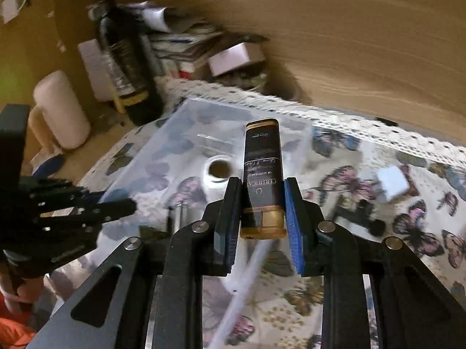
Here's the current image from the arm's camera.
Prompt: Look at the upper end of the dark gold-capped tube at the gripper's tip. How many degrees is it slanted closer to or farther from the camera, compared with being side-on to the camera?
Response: farther by 33 degrees

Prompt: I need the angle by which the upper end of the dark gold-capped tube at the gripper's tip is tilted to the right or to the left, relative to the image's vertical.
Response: right by 1 degree

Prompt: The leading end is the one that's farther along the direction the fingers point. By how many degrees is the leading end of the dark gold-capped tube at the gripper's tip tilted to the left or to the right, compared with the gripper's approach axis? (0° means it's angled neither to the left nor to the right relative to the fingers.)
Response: right by 1 degree

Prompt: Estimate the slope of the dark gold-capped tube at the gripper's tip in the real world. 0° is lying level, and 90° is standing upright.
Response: 4 degrees

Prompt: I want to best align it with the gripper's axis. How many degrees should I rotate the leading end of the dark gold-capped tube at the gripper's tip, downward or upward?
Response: turn it down by 32 degrees

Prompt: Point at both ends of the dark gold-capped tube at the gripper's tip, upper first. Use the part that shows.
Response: (264,118) and (263,240)

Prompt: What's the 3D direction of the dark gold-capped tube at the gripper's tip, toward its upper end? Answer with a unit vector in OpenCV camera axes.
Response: (0.09, -0.85, 0.52)

